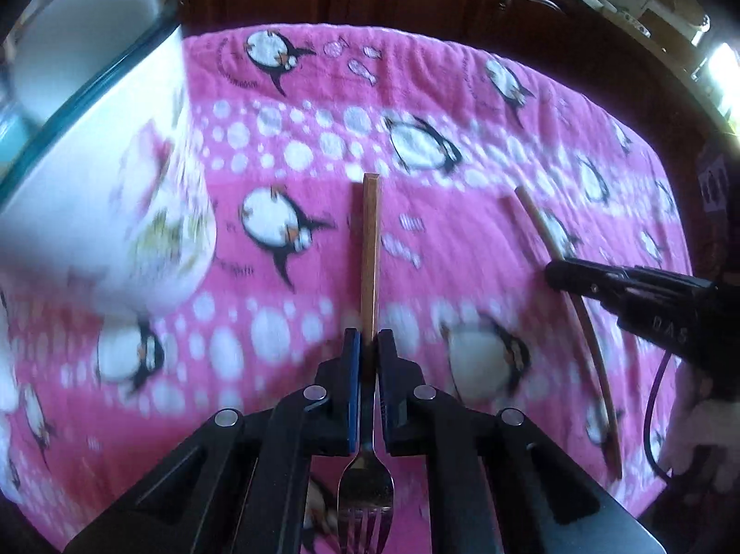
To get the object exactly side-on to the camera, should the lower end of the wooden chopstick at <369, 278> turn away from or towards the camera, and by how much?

Turn it 25° away from the camera.

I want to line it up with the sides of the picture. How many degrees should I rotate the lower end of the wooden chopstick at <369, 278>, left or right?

Turn it 1° right.

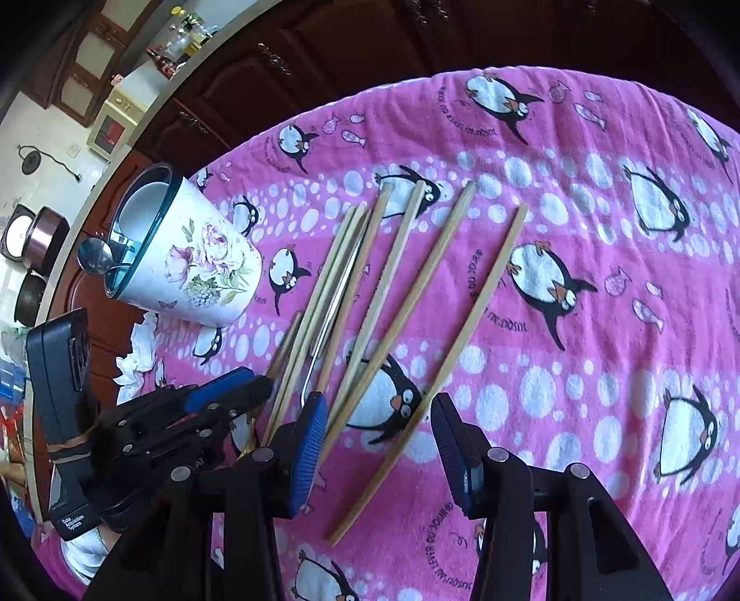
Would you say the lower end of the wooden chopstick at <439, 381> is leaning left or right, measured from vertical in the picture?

Left.

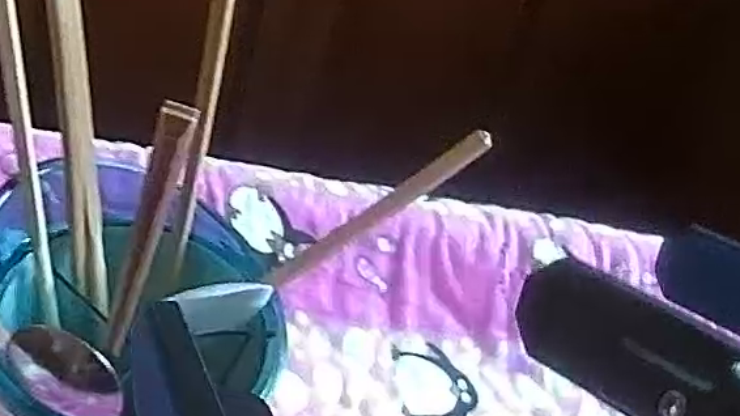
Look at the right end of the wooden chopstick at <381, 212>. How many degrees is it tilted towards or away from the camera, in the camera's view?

24° towards the camera.

